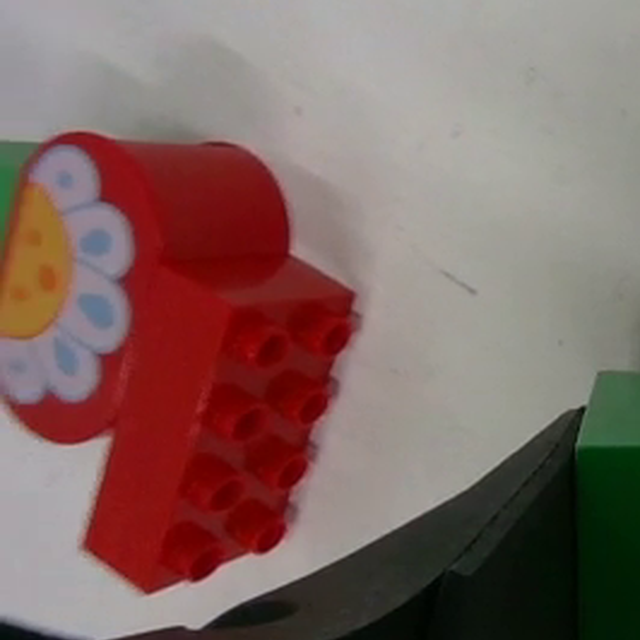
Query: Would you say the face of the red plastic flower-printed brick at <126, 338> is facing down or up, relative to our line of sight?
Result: down
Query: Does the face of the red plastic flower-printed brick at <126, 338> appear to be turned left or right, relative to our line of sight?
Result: left
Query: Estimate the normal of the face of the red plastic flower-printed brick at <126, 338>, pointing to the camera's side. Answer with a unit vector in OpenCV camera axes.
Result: [-0.65, 0.12, -0.75]
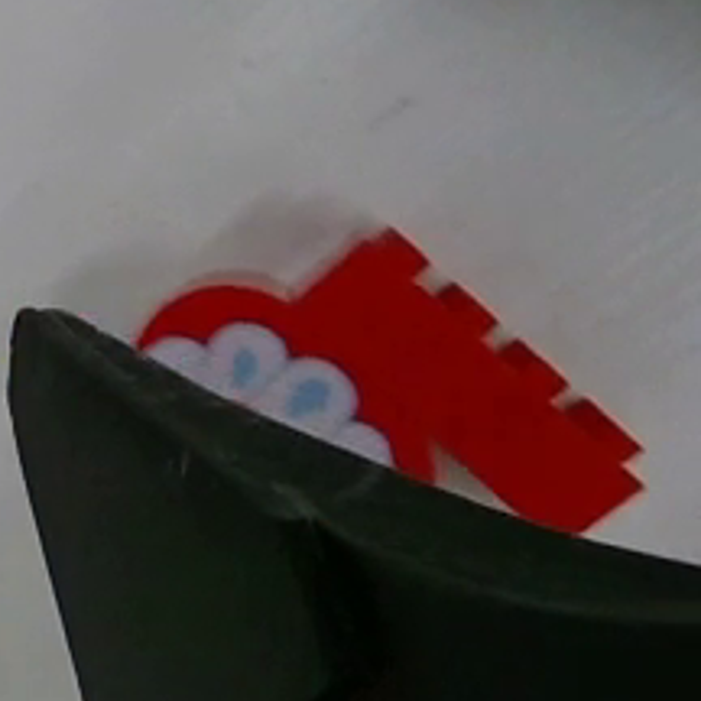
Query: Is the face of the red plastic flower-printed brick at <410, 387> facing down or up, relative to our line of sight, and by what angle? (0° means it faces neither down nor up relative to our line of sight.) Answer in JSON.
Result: {"direction": "down", "degrees": 7}
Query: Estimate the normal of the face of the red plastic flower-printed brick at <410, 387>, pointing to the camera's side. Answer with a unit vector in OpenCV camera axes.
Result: [0.08, 0.10, -0.99]
